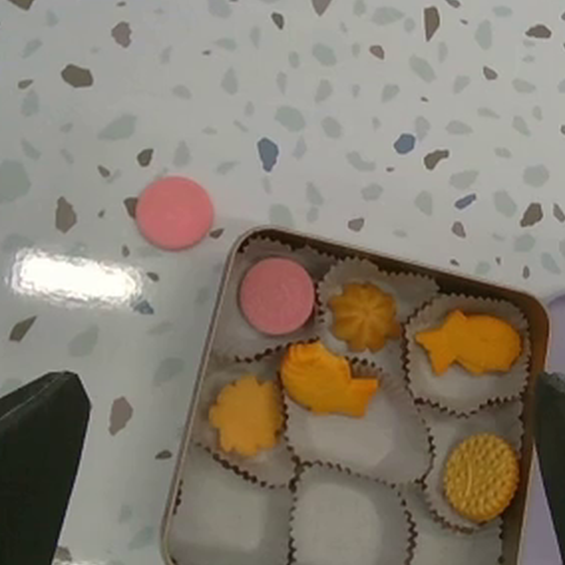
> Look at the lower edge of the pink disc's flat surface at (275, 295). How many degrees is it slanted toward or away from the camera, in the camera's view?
Toward by 3°
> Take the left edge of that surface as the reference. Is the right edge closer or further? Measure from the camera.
Closer
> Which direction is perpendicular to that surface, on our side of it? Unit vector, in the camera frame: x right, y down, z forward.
x=-0.16, y=-0.07, z=-0.99
